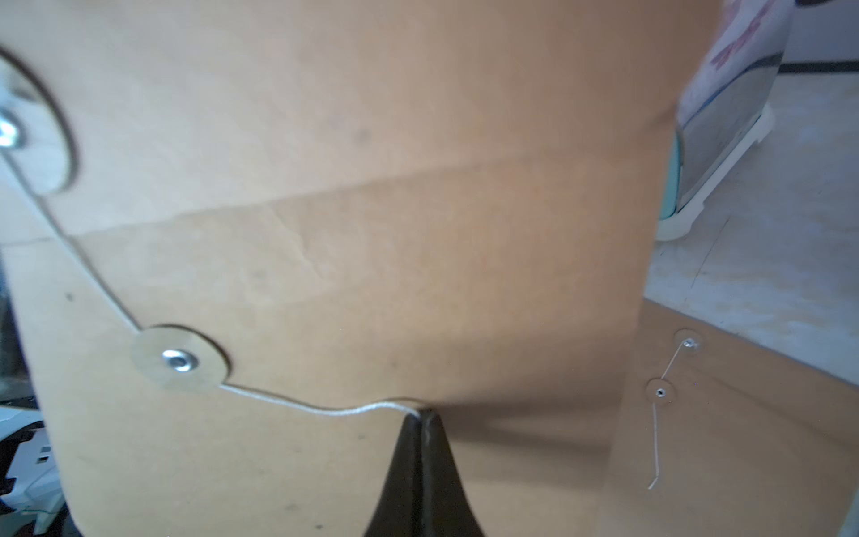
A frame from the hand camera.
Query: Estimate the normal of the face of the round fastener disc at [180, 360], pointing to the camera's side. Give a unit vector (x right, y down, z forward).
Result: [-0.03, 0.50, -0.87]
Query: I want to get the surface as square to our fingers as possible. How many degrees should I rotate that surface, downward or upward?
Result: Turn it 2° upward.
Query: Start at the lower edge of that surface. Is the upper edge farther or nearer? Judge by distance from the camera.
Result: Nearer.
